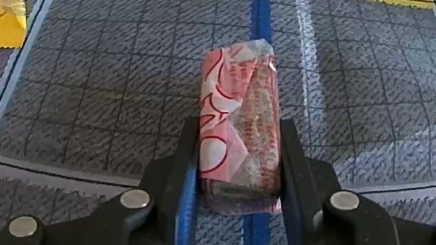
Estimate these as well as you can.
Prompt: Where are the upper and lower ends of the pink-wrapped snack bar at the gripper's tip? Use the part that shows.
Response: (237, 40) and (241, 213)

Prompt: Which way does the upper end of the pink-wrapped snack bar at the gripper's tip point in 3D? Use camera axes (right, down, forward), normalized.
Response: (0.01, -0.91, 0.42)

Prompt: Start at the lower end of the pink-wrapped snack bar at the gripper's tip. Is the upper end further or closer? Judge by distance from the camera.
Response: Further.

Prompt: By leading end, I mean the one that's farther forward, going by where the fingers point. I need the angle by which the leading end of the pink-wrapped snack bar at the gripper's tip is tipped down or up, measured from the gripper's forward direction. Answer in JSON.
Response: {"direction": "up", "degrees": 36}

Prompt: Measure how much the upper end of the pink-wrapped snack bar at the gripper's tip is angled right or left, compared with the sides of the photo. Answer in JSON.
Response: {"direction": "left", "degrees": 1}

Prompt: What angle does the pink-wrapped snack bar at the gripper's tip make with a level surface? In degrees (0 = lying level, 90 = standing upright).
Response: 2 degrees.

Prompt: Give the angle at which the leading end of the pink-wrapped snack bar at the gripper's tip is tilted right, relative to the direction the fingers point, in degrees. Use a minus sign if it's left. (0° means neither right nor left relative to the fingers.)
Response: -1

